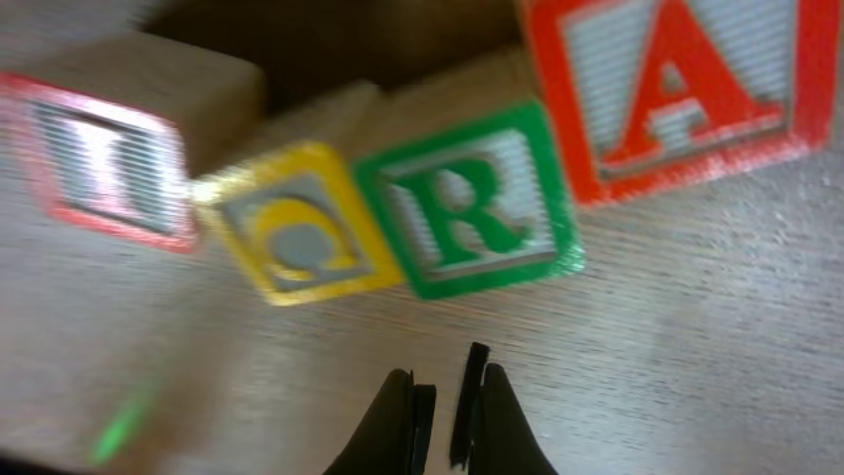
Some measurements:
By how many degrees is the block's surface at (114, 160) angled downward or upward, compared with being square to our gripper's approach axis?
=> 11° down
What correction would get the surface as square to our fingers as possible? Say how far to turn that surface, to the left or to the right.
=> turn it 11° right
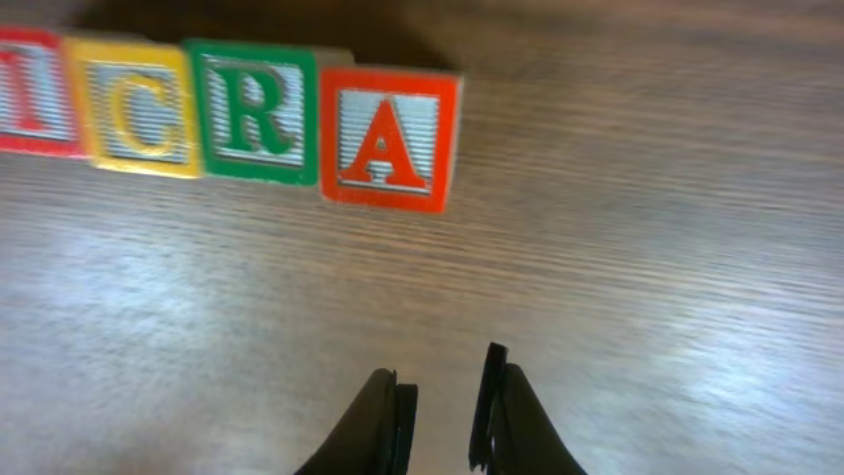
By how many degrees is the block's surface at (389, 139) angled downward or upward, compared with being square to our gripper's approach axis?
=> 1° up
